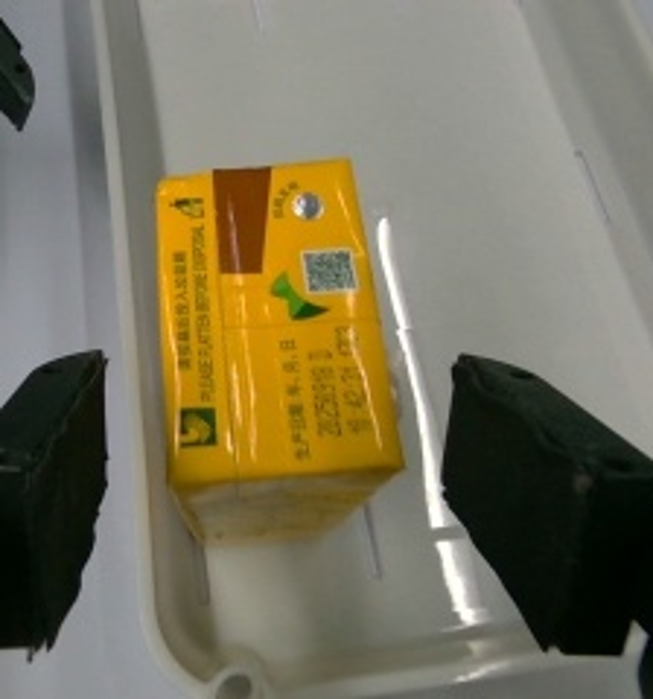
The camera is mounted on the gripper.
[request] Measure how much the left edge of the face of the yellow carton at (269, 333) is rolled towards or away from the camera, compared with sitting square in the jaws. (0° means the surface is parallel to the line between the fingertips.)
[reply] 2° away from the camera
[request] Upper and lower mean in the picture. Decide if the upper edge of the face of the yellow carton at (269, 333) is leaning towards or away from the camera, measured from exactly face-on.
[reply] away from the camera
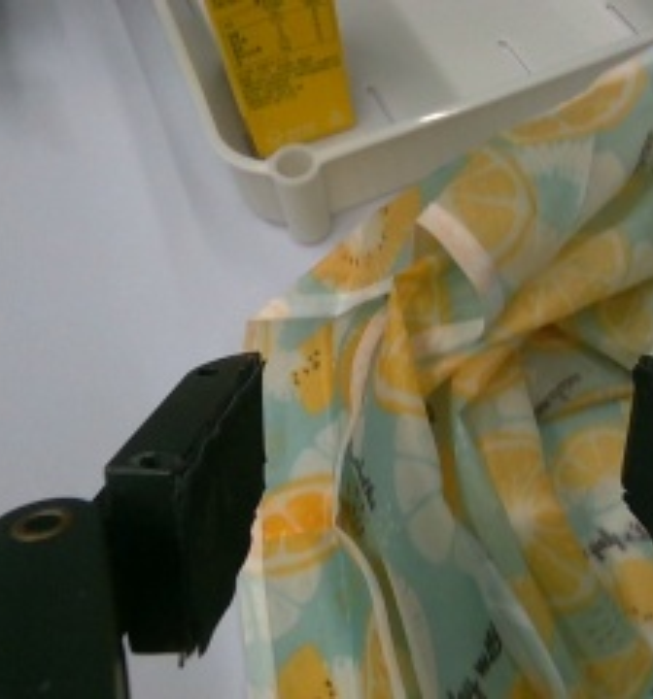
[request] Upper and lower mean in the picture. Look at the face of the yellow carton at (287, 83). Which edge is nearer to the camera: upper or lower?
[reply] the upper edge
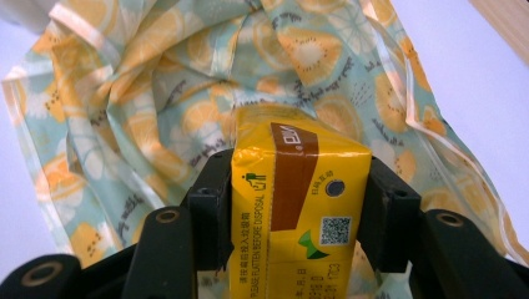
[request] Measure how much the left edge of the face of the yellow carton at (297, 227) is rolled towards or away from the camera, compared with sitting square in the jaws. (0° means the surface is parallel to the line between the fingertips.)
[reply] 4° towards the camera
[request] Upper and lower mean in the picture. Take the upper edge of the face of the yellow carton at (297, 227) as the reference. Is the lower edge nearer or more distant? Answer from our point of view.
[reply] more distant
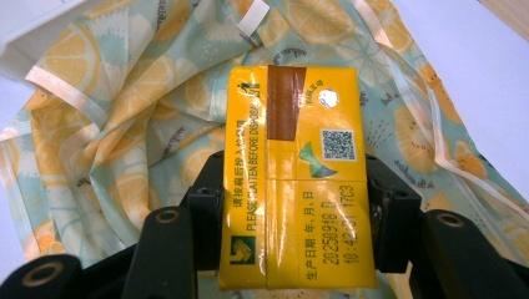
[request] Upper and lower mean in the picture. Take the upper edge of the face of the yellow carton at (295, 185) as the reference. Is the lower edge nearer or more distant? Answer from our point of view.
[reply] nearer
